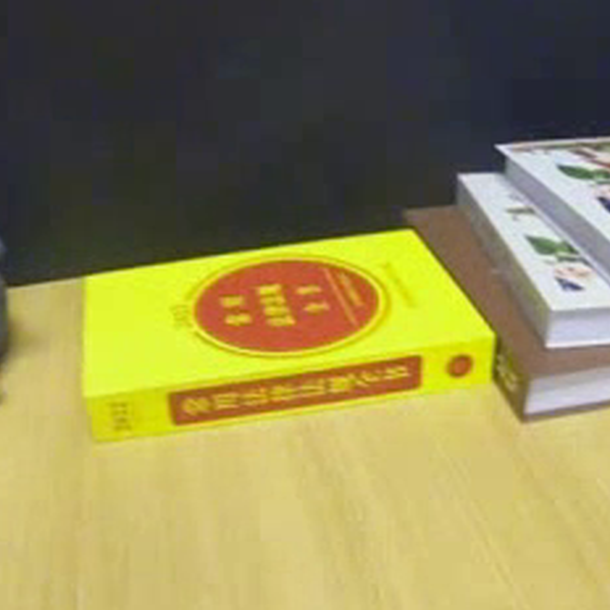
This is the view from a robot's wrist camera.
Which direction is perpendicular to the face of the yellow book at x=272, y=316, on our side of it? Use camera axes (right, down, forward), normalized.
[-0.05, -0.84, -0.53]
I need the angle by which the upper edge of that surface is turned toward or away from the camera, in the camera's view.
Away from the camera by 57°
